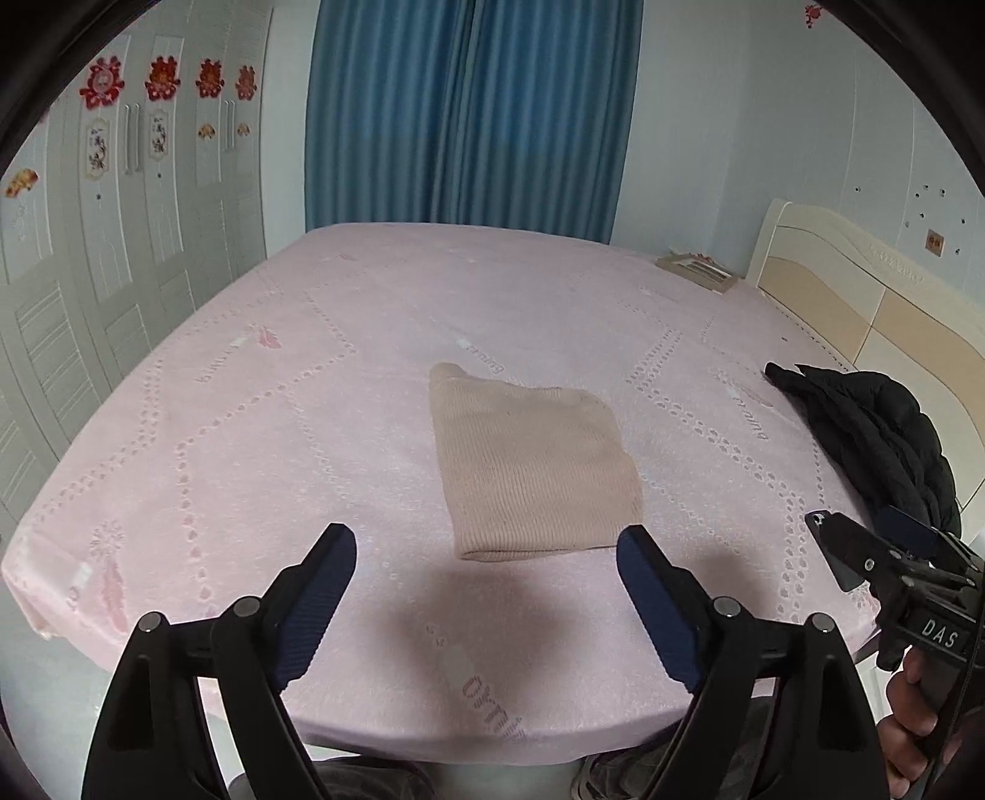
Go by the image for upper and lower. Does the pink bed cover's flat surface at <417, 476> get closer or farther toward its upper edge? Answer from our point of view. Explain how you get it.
Normal (right, down, forward): [0.11, -0.80, -0.59]
Result: farther
